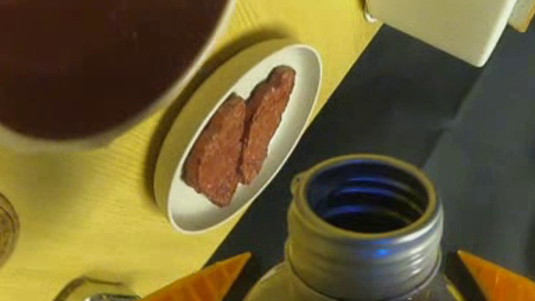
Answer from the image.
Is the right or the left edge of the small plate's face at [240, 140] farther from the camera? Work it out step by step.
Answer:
Normal (right, down, forward): (0.80, 0.47, -0.38)
Result: the right edge
